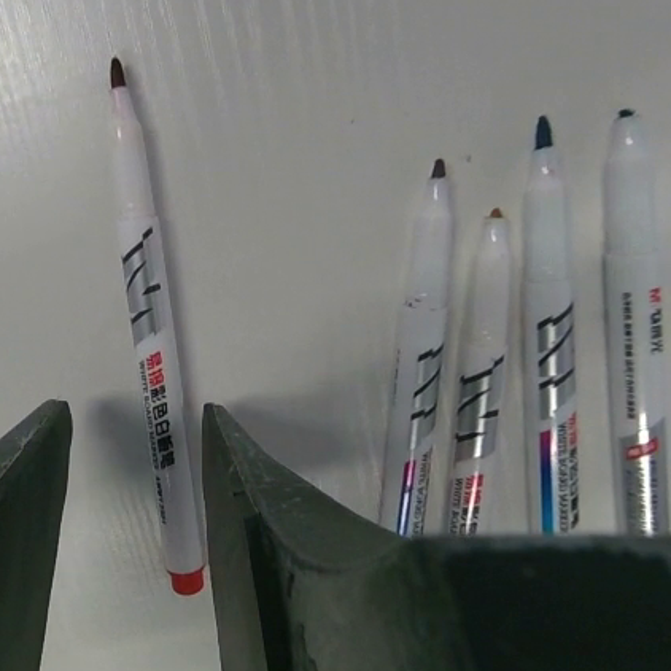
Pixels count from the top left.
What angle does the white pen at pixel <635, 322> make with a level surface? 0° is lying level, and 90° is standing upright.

2 degrees.

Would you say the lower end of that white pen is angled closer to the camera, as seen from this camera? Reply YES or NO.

NO

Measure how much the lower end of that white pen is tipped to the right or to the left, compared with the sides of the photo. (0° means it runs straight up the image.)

To the right by 2 degrees.

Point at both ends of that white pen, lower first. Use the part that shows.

<643, 535> and <627, 109>

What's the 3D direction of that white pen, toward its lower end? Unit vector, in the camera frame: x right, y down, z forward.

x=0.12, y=0.97, z=0.22

